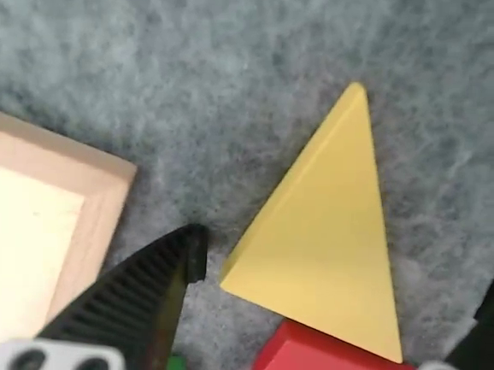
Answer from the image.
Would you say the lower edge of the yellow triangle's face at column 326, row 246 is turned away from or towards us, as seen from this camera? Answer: Away.
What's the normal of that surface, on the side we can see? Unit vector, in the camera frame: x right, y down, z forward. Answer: [0.04, 0.50, -0.87]
